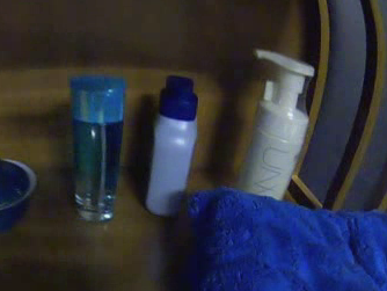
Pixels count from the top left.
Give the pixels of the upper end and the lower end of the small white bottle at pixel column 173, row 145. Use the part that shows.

column 178, row 75 and column 162, row 215

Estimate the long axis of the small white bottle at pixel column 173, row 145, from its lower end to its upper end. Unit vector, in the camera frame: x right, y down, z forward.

(0.17, -0.95, -0.26)

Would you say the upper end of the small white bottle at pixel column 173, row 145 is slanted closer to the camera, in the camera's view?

yes

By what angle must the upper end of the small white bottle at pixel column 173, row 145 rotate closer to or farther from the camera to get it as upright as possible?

turn it closer to the camera by 11°

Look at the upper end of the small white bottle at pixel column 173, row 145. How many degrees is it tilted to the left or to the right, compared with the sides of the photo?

to the right by 7°

